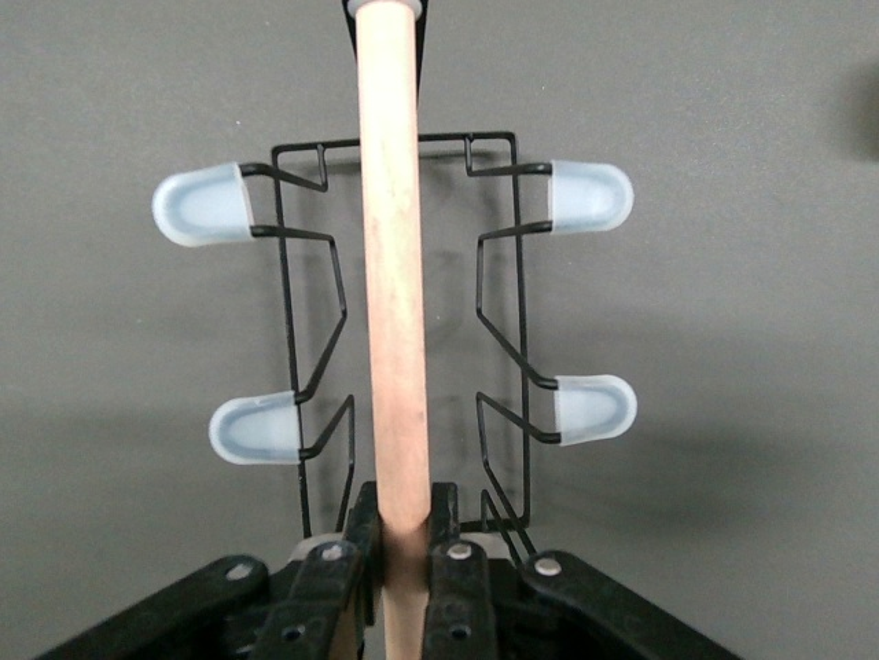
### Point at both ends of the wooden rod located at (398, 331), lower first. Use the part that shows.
(413, 659) and (384, 0)

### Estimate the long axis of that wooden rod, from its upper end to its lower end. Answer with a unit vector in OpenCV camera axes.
(0.03, 0.99, 0.14)

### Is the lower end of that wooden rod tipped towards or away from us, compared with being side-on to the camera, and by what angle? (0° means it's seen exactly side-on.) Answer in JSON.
{"direction": "away", "degrees": 12}

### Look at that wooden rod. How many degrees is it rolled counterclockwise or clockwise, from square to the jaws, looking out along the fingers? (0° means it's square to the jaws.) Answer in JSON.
{"direction": "CCW", "degrees": 1}

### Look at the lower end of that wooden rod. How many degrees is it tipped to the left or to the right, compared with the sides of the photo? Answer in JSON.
{"direction": "right", "degrees": 2}

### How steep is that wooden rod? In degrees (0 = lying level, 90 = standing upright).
3 deg

